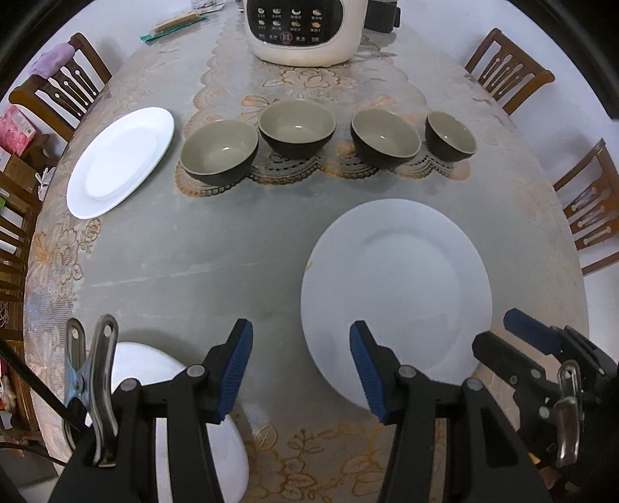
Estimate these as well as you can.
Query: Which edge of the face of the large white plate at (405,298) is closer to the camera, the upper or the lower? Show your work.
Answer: Normal (right, down, forward): (0.08, -0.32, -0.94)
Result: the lower edge
